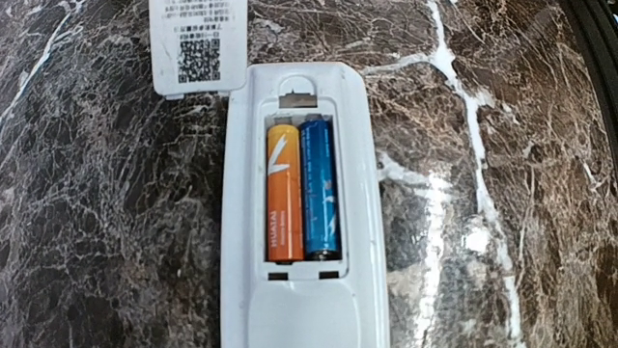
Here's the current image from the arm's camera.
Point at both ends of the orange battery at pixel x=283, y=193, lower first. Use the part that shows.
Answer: x=288, y=261 and x=280, y=125
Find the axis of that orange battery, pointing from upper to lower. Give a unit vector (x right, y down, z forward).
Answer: x=0.08, y=0.92, z=-0.39
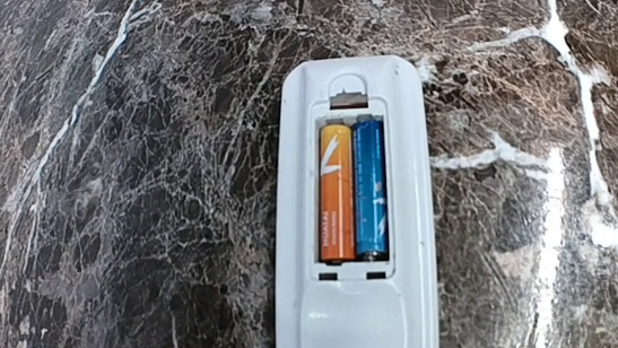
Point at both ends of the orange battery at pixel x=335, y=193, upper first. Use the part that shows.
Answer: x=333, y=124 and x=338, y=261
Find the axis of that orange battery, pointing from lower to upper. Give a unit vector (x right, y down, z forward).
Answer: x=-0.01, y=-0.95, z=0.33
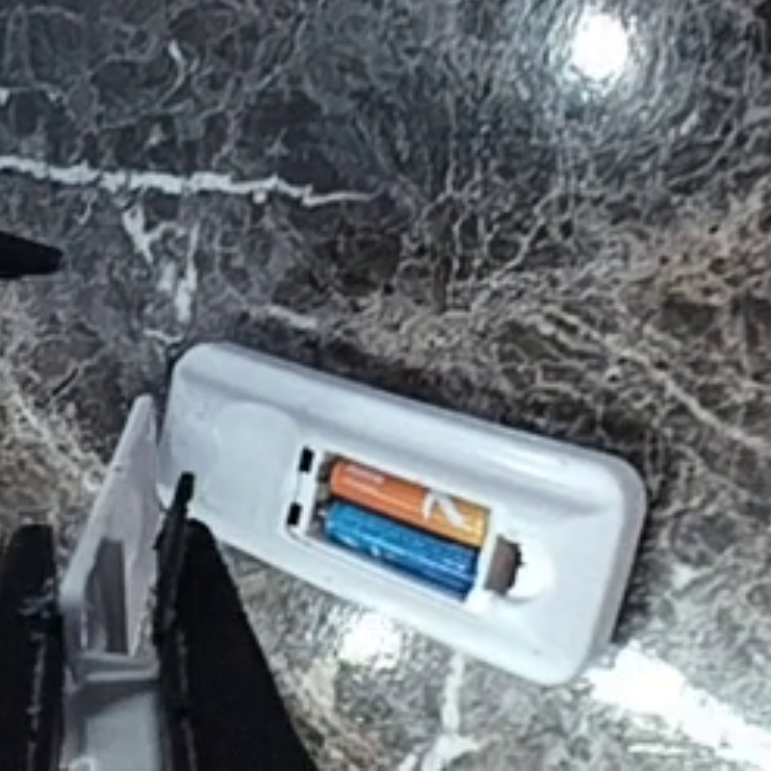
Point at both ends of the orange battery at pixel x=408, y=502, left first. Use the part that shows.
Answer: x=329, y=474 and x=488, y=530
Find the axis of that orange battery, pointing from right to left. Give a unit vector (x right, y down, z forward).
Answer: x=-0.79, y=-0.23, z=0.56
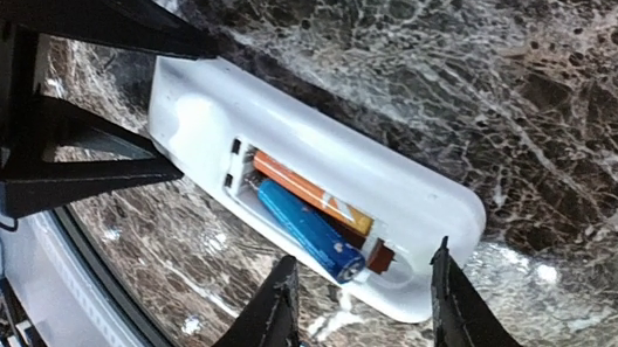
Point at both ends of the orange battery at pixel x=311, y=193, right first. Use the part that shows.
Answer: x=370, y=228 and x=253, y=156
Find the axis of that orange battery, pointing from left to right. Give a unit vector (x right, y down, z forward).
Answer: x=0.80, y=0.48, z=-0.37
